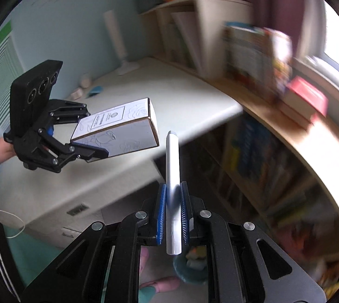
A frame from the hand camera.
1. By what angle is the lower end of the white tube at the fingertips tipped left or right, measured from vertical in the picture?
right by 1°
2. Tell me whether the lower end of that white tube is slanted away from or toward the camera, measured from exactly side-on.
toward the camera
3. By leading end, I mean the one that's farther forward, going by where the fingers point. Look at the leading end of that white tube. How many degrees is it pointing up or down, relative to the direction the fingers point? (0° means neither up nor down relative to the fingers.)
up by 45°
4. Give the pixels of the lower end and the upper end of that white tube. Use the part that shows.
column 174, row 255 and column 171, row 131
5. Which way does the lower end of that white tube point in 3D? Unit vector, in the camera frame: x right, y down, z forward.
(0.01, 0.86, -0.51)
